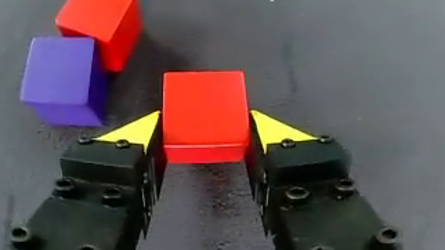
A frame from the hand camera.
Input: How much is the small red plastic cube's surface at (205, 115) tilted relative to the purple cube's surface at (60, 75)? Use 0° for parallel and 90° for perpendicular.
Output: 6°
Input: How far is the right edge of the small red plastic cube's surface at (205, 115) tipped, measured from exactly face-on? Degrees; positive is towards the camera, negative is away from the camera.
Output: -1
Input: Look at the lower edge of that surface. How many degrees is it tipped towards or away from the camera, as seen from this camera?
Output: towards by 21°
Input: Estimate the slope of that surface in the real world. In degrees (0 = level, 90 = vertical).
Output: 5°
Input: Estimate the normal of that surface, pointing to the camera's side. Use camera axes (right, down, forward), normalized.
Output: x=0.07, y=-0.32, z=-0.94
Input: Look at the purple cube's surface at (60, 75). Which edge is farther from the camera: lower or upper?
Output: upper
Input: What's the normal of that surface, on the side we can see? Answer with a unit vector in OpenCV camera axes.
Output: x=0.15, y=-0.27, z=-0.95
